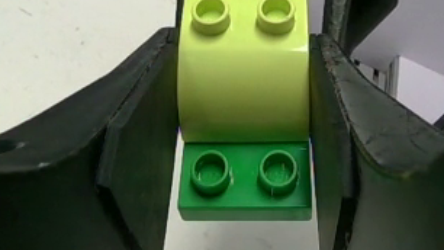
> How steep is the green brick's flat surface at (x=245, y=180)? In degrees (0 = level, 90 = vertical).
30 degrees
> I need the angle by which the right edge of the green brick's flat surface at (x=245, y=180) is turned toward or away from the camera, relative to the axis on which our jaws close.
Toward the camera by 2 degrees
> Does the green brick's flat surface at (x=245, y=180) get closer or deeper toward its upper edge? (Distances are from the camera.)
Deeper
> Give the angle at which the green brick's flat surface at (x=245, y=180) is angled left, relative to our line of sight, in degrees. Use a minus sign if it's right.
4
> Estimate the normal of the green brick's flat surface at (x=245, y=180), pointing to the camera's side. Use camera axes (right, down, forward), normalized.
[-0.10, -0.43, -0.90]
